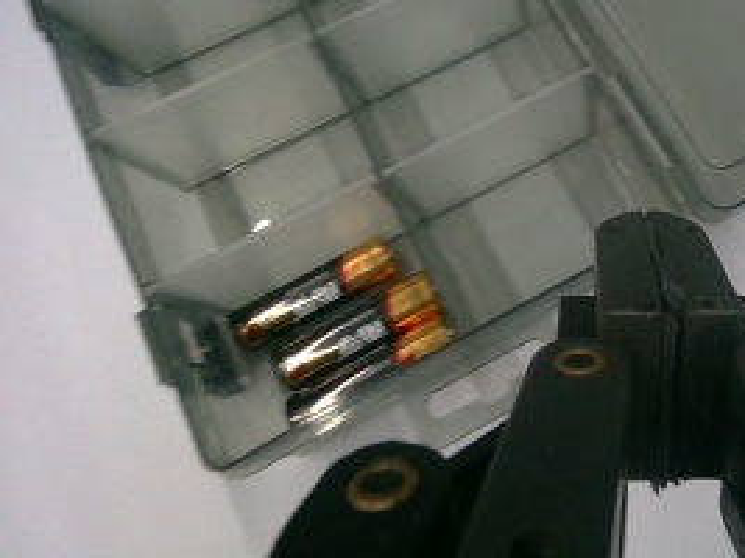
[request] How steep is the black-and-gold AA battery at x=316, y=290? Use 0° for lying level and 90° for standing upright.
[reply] 3°
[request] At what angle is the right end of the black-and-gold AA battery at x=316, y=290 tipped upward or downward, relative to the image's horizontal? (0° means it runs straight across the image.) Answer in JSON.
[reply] {"direction": "up", "degrees": 28}
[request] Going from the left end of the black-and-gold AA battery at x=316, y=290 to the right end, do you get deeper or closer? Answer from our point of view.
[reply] closer
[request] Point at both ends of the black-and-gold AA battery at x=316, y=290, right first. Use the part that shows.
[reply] x=390, y=252 and x=235, y=333
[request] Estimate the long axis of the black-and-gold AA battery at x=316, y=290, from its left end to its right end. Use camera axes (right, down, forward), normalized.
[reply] x=0.85, y=-0.46, z=-0.26
